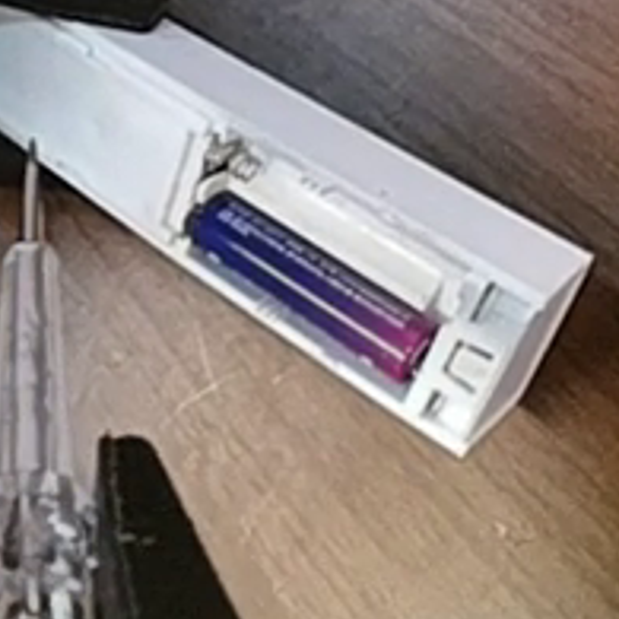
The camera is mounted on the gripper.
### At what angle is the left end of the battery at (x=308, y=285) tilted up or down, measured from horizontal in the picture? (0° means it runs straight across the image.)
32° up

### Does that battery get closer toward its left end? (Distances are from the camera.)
No

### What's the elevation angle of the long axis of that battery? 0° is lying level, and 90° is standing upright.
4°

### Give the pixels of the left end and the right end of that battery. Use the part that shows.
(x=192, y=211) and (x=424, y=358)

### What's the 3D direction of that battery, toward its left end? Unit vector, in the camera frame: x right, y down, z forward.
[-0.78, -0.51, 0.36]

